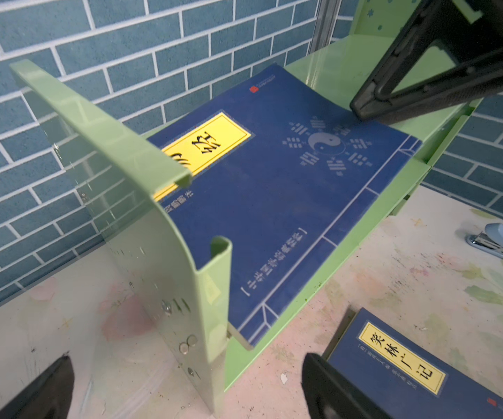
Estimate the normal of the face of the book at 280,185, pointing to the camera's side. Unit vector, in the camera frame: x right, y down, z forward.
x=0.15, y=-0.60, z=-0.79

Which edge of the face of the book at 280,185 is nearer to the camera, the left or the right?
Left.

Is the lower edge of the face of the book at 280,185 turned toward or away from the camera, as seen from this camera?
Toward.

